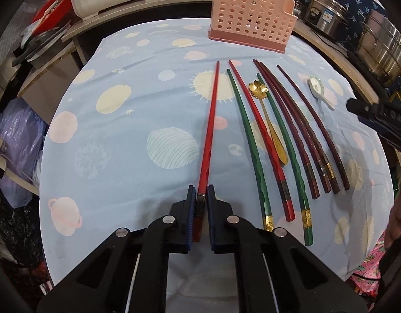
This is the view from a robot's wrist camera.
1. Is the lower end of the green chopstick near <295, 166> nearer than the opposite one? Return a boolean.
true
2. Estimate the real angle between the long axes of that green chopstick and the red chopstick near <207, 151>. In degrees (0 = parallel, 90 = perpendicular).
12 degrees
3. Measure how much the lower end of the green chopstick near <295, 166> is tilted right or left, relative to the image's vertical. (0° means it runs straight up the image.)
right by 15 degrees
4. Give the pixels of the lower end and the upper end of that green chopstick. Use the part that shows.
<309, 246> and <266, 91>
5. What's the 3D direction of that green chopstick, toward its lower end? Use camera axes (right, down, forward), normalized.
x=0.07, y=0.91, z=-0.42
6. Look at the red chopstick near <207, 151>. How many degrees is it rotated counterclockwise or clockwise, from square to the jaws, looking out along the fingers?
clockwise by 11 degrees
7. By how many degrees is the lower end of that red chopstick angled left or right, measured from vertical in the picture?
left by 7 degrees
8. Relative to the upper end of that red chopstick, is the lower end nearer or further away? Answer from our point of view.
nearer
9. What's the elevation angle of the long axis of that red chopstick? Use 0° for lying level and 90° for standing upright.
1 degree
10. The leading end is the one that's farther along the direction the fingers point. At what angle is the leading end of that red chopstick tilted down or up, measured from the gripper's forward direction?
up by 46 degrees
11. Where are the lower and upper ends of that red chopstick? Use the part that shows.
<195, 241> and <218, 61>
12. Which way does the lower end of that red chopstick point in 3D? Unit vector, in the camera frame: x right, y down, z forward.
x=-0.14, y=0.89, z=-0.43
